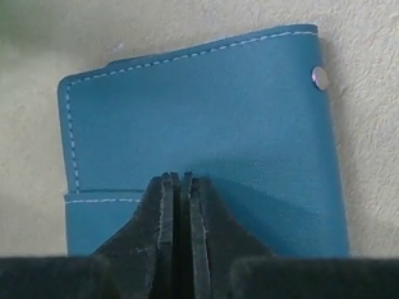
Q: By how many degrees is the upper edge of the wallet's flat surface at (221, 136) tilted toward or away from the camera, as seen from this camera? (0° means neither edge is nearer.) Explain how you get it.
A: Normal (right, down, forward): (-0.36, 0.04, -0.93)
Result: 1° toward
